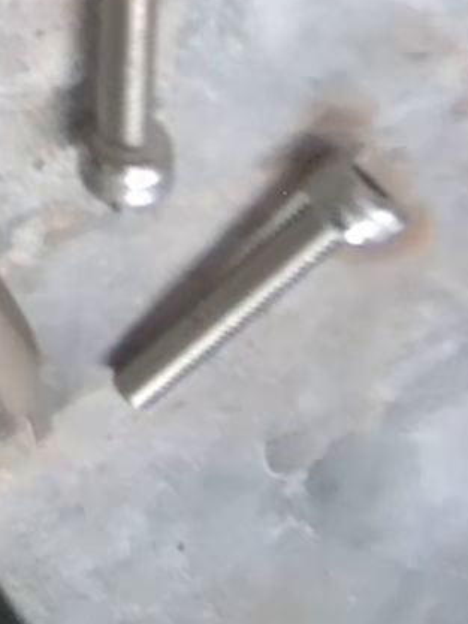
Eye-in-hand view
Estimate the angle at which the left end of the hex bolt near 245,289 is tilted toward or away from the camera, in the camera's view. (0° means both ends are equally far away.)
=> Away from the camera by 16 degrees
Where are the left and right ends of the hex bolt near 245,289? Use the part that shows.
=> 123,397 and 371,177
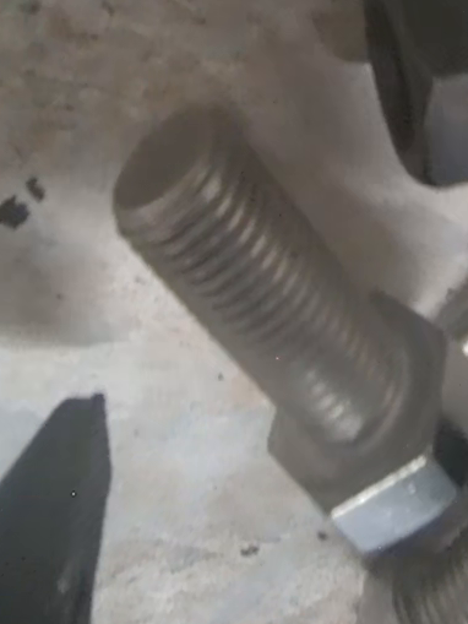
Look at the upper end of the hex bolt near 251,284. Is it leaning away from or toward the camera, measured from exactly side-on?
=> Toward the camera
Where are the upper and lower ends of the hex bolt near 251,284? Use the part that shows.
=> 132,153 and 382,426
